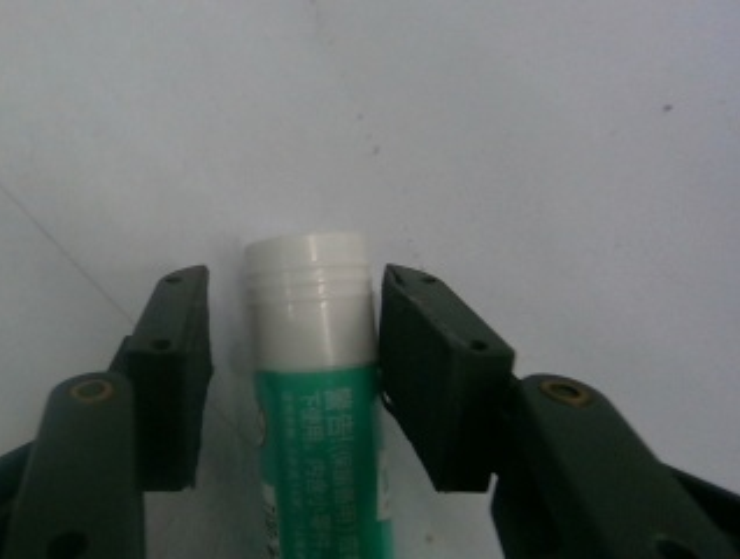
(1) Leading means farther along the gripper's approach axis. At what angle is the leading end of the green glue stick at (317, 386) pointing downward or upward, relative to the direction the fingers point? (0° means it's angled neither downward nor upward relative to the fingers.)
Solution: Up by 65 deg.
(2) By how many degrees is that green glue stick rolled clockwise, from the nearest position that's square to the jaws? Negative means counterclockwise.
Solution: -2
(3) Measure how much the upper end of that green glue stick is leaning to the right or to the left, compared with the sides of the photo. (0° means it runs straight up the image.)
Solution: Left by 3 deg.
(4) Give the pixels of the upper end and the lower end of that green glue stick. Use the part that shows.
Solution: (310, 234) and (325, 558)
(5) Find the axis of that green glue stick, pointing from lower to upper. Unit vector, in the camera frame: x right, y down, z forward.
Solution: x=-0.06, y=-0.99, z=0.11
